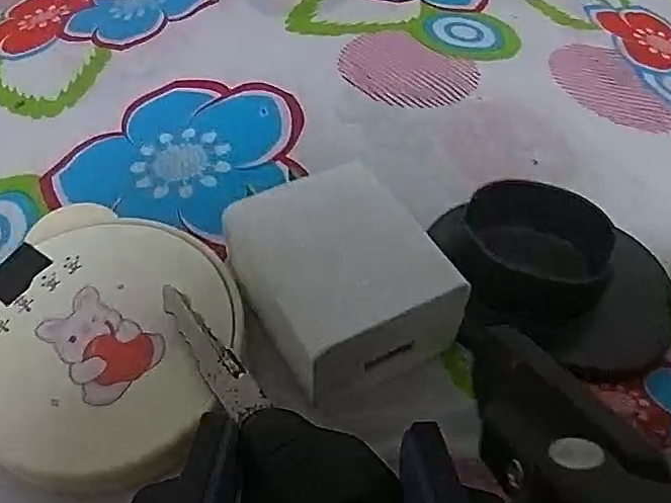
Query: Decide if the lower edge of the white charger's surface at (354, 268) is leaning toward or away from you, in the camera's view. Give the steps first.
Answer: Normal (right, down, forward): (0.02, -0.64, -0.77)
Result: toward
